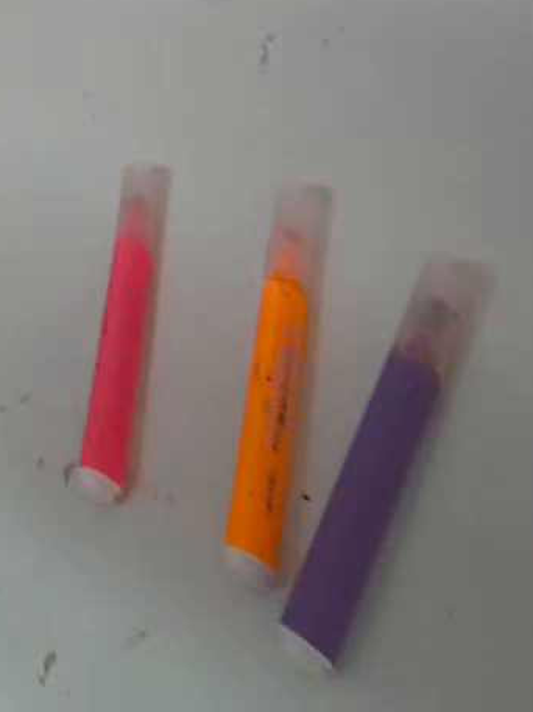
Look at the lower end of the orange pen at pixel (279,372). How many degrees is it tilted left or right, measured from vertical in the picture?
7° left.
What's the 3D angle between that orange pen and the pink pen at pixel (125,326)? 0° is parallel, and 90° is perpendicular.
4°.
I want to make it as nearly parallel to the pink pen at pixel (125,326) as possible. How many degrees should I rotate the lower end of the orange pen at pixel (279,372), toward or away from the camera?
Turn it 1° toward the camera.
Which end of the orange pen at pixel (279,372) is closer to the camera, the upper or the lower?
Lower.
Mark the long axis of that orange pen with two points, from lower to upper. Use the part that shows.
(252,583) and (304,181)
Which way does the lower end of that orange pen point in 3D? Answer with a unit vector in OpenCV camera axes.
[-0.22, 0.86, -0.45]
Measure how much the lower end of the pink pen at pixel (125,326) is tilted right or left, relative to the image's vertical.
8° left.
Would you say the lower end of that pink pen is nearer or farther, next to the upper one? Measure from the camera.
Nearer.
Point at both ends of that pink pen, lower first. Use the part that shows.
(100,503) and (148,163)
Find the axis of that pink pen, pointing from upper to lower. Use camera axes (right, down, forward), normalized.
[-0.15, 0.87, -0.47]
